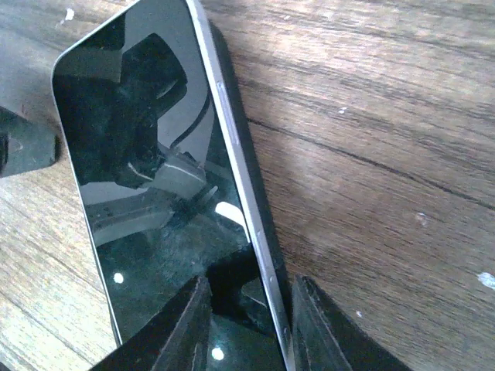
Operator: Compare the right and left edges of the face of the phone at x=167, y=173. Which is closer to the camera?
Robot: The right edge
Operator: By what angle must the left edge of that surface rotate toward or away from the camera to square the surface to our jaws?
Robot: Turn it 23° toward the camera
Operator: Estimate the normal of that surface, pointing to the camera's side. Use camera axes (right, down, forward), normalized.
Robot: [-0.40, 0.09, -0.91]
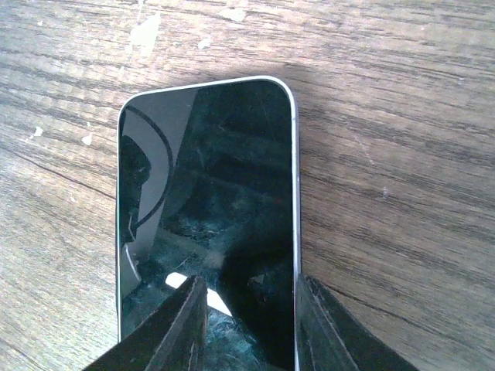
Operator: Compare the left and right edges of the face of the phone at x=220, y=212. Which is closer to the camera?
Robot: The right edge
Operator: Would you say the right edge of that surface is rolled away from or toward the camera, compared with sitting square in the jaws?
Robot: Toward the camera
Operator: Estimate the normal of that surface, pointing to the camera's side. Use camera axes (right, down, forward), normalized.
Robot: [-0.33, 0.00, -0.94]
